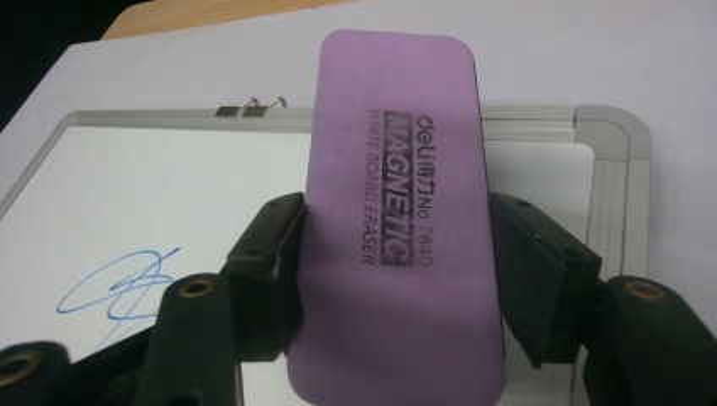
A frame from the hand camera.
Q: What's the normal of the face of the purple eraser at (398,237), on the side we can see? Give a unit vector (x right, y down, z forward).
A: (-0.02, -0.32, -0.95)
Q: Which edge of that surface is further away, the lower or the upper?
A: the upper edge
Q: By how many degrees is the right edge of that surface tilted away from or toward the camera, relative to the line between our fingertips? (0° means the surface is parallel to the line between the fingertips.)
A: 2 degrees toward the camera
